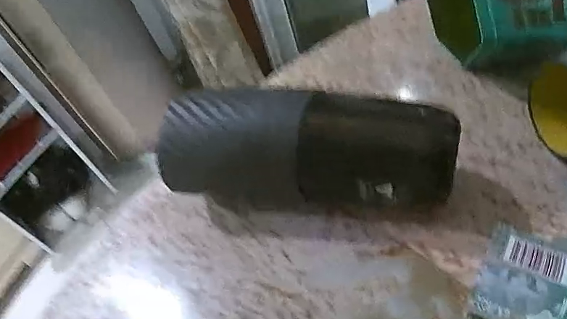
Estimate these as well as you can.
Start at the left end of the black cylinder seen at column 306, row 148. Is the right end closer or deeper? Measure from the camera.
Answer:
closer
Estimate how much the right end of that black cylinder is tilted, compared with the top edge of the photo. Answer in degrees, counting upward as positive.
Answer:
-5
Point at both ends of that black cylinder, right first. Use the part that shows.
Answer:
column 454, row 171 and column 157, row 146
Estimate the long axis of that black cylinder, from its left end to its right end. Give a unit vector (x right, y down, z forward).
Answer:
(0.96, 0.10, -0.28)
